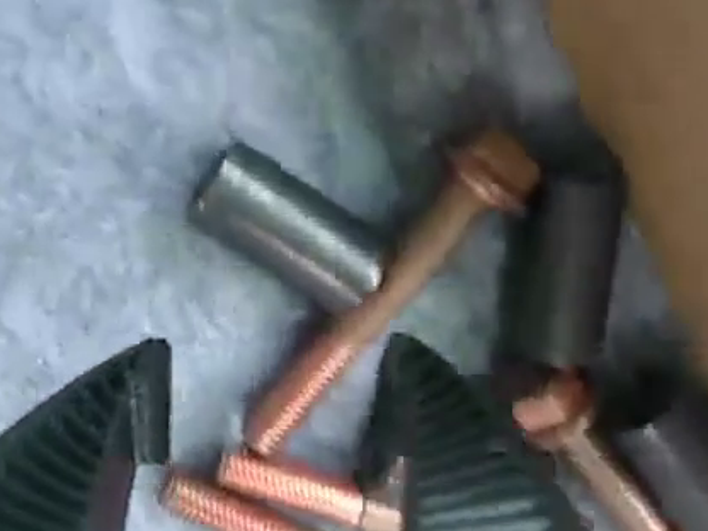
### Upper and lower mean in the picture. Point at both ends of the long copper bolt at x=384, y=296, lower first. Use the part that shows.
x=251, y=449 and x=519, y=143

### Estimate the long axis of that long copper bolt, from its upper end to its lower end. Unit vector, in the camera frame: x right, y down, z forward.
x=-0.65, y=0.76, z=0.11

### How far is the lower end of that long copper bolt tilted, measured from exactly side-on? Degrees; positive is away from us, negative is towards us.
7

